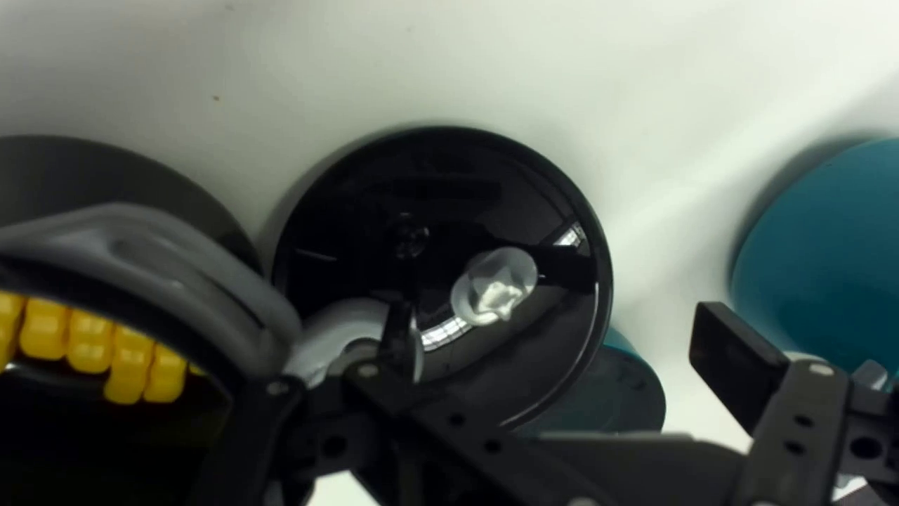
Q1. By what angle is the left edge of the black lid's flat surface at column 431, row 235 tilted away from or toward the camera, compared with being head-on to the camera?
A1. 5° toward the camera

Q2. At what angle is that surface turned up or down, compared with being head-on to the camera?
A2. 13° down

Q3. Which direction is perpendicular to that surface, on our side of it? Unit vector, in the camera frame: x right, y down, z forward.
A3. [0.12, 0.25, -0.96]

